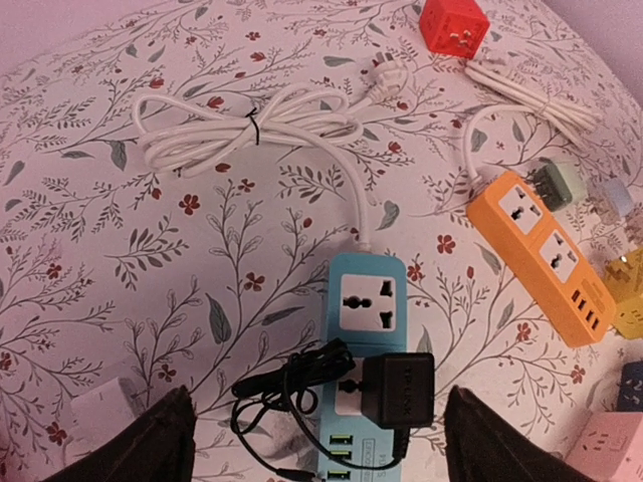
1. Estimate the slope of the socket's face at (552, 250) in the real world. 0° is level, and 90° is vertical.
0°
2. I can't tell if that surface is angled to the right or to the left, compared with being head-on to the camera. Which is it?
right
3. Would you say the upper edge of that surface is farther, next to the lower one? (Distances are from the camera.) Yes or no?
yes
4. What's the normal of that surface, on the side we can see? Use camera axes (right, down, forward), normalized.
[0.09, -0.37, -0.93]
